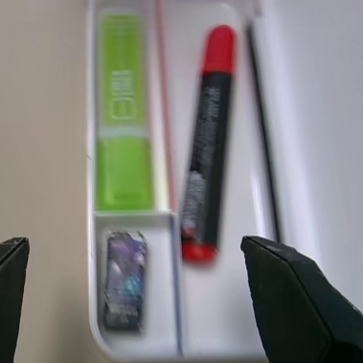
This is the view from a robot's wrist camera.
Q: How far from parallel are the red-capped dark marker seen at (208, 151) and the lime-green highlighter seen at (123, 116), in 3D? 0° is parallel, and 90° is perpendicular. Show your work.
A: Ends: lower (196, 262); upper (221, 26)
Axis, upper to lower (right, down, forward): [-0.11, 0.92, -0.38]
Other ends: upper (119, 10); lower (125, 209)
Other axis, lower to upper: [-0.08, -0.93, 0.35]
Result: 11°
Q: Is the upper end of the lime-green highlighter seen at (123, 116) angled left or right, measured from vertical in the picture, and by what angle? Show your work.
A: Ends: upper (119, 10); lower (125, 209)
Result: 2° left
